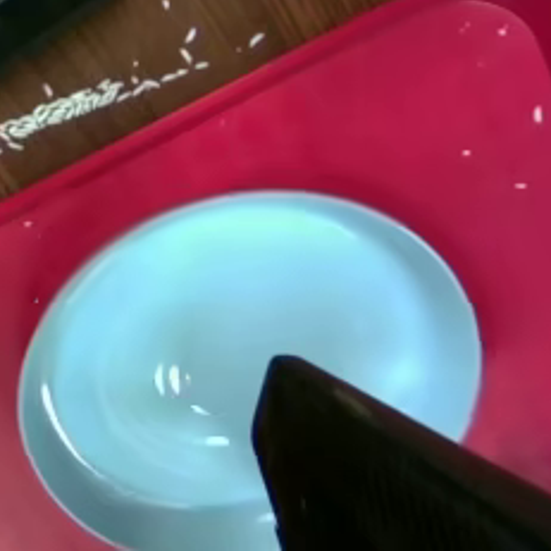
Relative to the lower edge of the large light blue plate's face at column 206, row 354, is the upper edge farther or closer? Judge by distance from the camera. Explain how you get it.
Normal (right, down, forward): (0.40, 0.45, -0.80)
Result: closer

